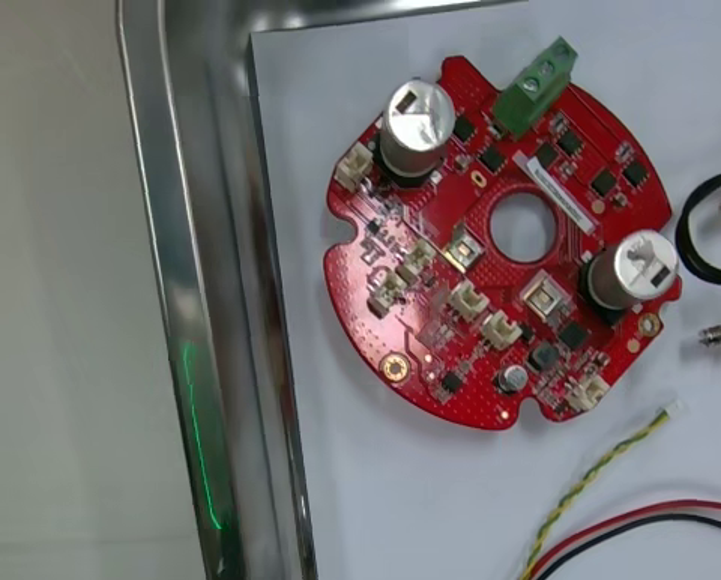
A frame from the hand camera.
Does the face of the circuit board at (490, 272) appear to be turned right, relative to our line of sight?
yes
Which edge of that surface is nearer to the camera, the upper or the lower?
the lower edge
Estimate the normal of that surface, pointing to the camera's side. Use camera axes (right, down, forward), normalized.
(0.09, -0.25, -0.96)
